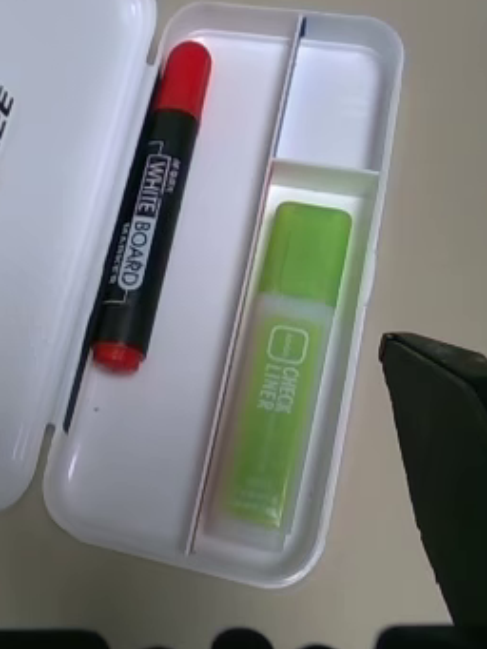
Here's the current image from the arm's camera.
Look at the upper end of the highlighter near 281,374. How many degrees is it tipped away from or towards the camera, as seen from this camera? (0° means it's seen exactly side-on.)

Away by 17 degrees.

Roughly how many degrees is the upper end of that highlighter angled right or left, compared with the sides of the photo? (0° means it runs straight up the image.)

Right by 11 degrees.

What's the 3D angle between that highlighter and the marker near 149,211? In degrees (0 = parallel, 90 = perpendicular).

1 degree.

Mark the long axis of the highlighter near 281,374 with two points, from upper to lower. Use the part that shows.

315,206 and 247,542

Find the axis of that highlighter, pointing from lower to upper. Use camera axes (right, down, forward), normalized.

x=0.20, y=-0.93, z=0.32

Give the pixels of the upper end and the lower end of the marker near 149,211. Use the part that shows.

193,41 and 109,370

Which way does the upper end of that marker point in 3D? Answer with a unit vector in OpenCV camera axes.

x=0.18, y=-0.92, z=0.34

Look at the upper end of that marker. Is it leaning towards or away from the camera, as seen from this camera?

Away.

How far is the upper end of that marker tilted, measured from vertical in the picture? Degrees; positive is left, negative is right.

-14

